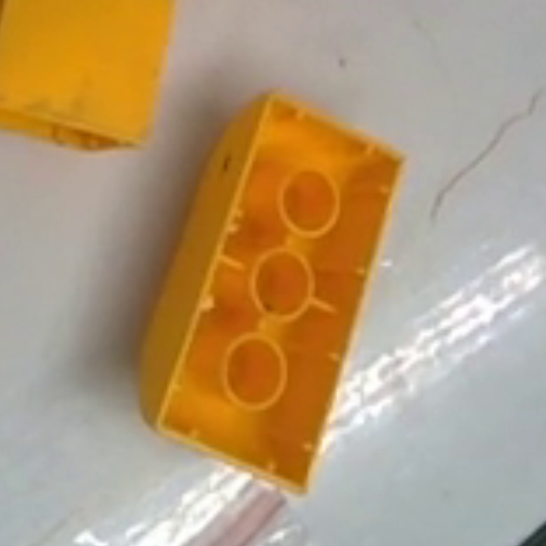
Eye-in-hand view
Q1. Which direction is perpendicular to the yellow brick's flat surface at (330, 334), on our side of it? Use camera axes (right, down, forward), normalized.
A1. (0.32, -0.02, -0.95)

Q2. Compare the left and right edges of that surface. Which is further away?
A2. the right edge

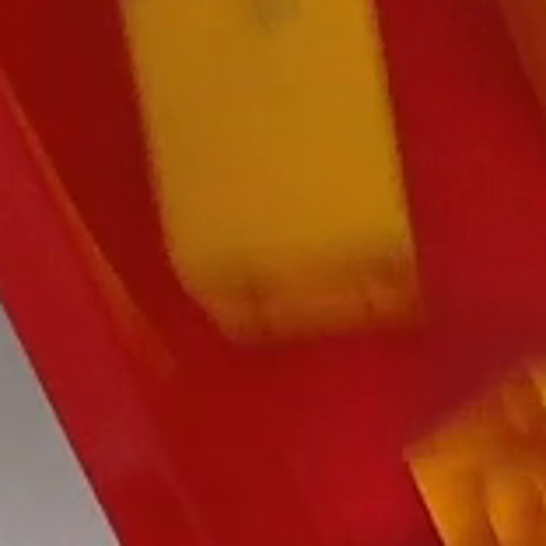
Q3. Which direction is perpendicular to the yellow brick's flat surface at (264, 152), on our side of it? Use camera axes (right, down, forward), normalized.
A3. (-0.14, -0.26, -0.96)

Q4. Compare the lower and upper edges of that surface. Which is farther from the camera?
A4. the upper edge

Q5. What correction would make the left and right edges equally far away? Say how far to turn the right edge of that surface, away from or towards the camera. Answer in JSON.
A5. {"turn": "away", "degrees": 9}

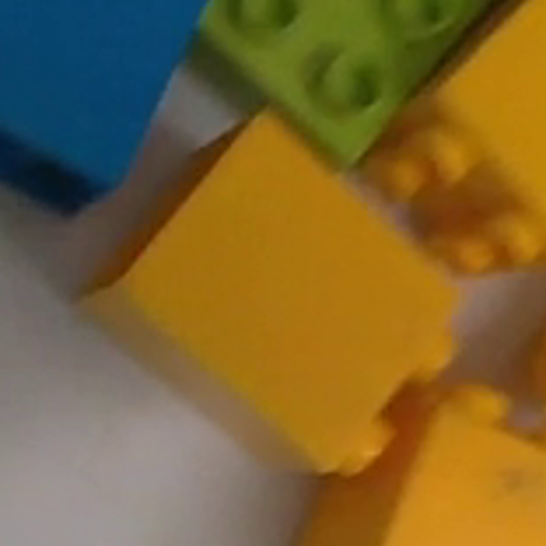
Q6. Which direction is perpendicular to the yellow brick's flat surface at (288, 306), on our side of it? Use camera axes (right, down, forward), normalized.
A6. (0.30, -0.08, -0.95)

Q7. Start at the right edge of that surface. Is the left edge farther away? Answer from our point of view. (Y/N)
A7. N

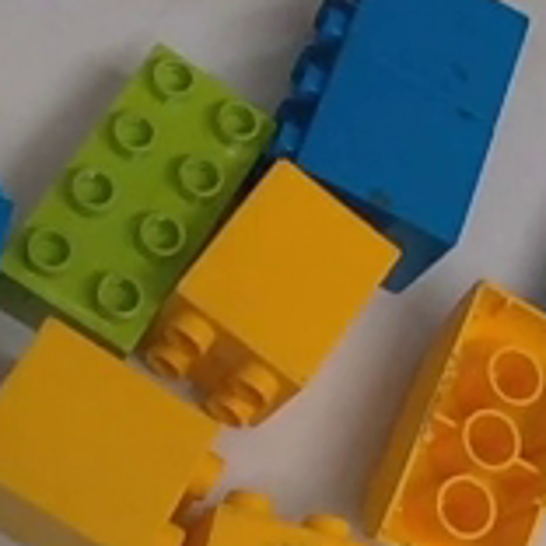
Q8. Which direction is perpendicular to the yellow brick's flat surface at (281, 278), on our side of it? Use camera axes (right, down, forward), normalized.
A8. (0.31, -0.34, -0.89)

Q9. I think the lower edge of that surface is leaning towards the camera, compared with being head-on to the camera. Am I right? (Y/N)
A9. Y

